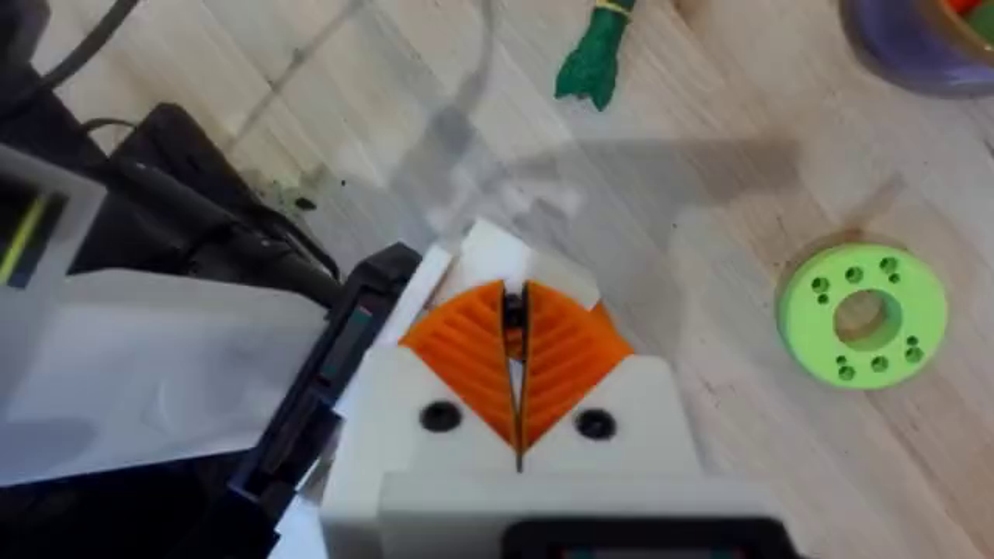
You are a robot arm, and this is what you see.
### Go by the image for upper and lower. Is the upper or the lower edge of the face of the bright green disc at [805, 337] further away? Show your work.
Normal (right, down, forward): [-0.15, 0.19, -0.97]
Result: the lower edge

